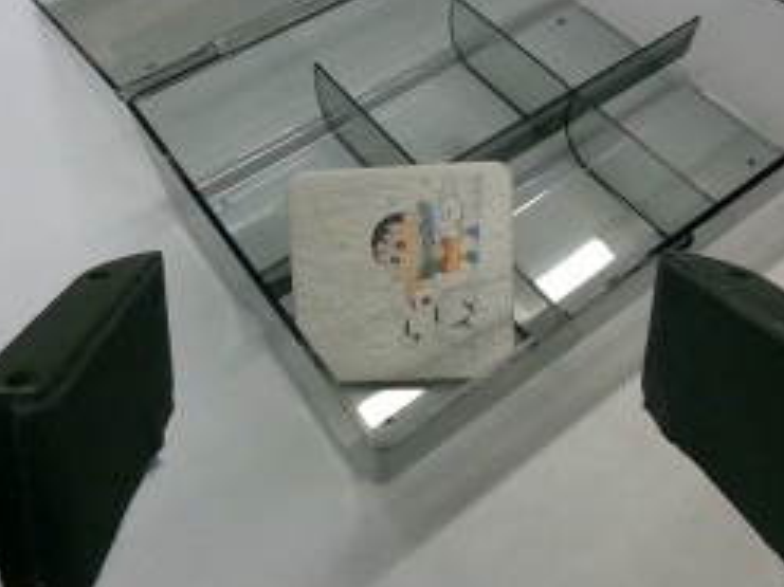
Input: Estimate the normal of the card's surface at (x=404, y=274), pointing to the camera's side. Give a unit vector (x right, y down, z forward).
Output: (0.04, 0.26, -0.97)
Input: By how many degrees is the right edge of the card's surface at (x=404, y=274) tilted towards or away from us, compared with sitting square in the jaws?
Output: towards by 1 degree
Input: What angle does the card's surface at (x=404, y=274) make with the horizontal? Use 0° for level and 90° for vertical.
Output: 44 degrees
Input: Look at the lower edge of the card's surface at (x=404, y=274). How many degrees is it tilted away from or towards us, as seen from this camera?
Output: away by 13 degrees
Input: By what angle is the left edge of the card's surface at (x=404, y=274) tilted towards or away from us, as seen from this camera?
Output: towards by 4 degrees
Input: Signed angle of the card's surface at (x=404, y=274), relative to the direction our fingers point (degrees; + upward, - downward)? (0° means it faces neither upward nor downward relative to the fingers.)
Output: 7
